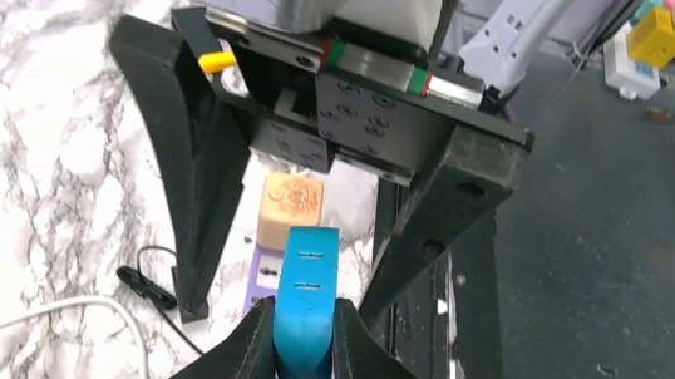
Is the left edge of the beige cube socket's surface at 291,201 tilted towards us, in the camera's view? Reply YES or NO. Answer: YES
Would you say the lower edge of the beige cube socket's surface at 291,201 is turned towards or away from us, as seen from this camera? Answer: Towards.
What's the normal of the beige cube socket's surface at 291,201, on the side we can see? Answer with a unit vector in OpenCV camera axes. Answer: [0.20, -0.53, -0.82]
